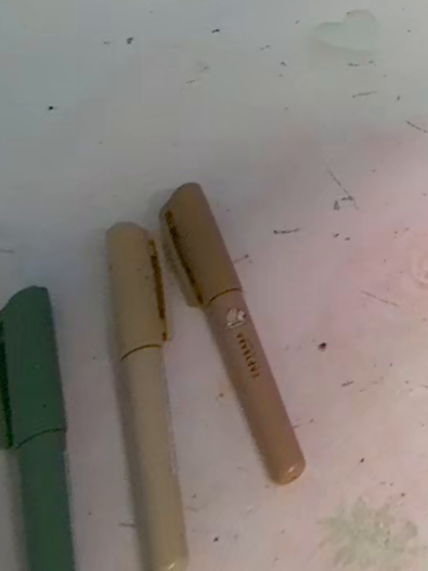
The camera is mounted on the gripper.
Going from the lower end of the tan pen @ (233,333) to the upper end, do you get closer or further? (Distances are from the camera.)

Further

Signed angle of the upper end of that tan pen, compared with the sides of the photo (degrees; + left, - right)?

23

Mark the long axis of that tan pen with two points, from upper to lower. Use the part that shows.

(173,188) and (294,479)

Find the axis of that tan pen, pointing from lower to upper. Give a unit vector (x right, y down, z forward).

[-0.35, -0.80, 0.49]

